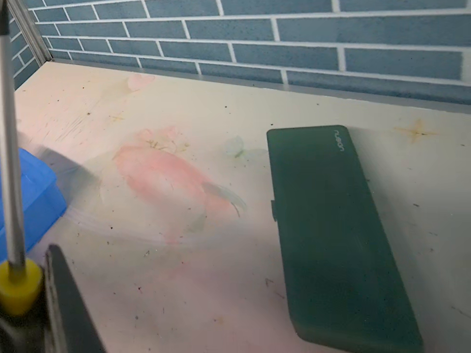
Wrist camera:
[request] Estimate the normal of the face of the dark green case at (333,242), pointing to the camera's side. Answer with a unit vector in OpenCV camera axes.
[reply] [-0.12, -0.63, -0.77]
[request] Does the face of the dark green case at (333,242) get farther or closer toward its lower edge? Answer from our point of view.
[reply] Closer
